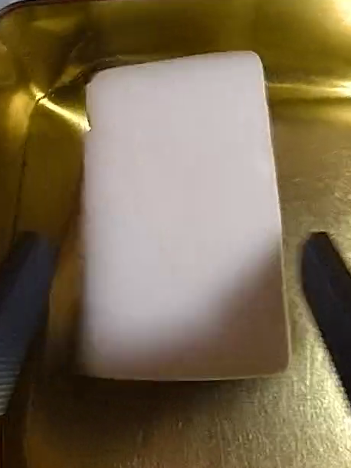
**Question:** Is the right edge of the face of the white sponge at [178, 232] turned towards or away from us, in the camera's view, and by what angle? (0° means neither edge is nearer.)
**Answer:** 5° towards us

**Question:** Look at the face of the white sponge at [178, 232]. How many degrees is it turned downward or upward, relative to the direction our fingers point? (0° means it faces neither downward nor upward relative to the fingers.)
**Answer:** 37° upward

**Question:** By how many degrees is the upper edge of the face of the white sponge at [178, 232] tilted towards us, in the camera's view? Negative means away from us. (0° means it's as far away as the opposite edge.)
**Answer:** -7

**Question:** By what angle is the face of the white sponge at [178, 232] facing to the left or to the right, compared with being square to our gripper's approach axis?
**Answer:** 8° to the left

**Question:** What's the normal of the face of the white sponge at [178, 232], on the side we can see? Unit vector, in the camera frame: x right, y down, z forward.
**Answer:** [-0.10, -0.11, -0.99]

